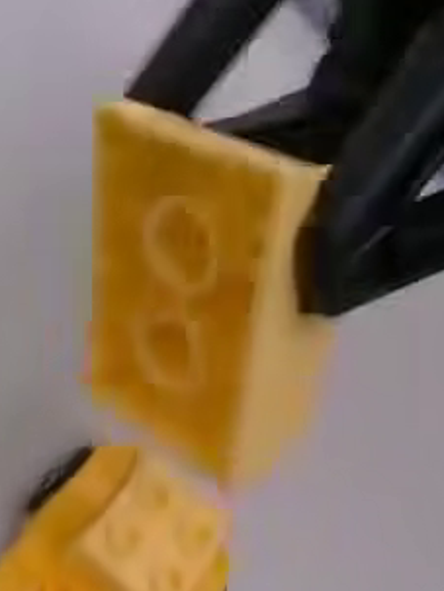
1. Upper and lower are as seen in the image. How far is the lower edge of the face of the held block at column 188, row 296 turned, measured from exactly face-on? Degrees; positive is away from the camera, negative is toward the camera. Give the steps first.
Normal (right, down, forward): x=-0.57, y=0.14, z=-0.81
Result: 10
